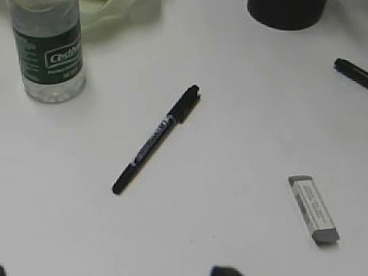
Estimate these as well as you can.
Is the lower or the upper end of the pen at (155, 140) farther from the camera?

the upper end

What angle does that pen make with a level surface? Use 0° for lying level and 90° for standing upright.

1°

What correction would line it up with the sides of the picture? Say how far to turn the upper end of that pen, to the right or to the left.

turn it to the left by 39°

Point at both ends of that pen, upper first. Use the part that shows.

(198, 87) and (113, 192)

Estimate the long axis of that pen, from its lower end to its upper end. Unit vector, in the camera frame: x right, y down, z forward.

x=0.48, y=-0.63, z=0.62

